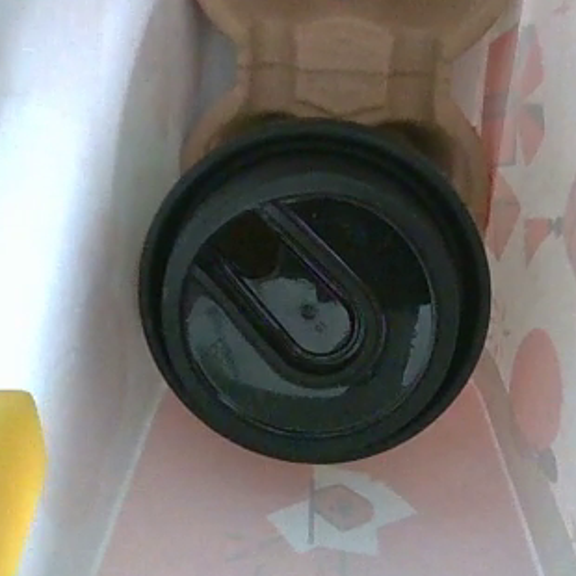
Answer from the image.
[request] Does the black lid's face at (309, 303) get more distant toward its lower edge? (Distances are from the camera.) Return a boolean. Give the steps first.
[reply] Normal (right, down, forward): (-0.10, 0.43, -0.90)
Result: true
